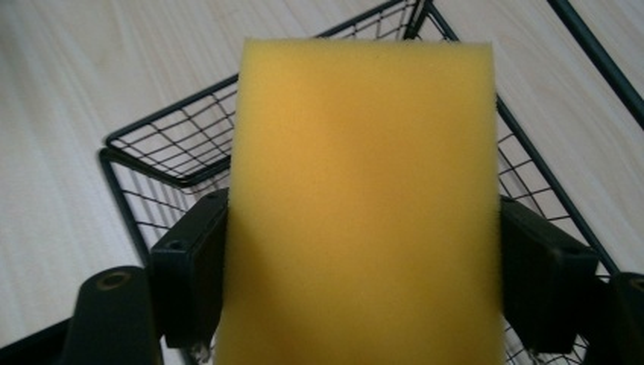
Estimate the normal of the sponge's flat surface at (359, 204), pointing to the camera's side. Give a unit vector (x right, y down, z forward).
[-0.01, -0.11, -0.99]

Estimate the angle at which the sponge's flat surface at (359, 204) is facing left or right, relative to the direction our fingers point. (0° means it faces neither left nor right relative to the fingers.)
left by 1 deg

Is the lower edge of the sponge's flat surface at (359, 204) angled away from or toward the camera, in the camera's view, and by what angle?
toward by 2 deg

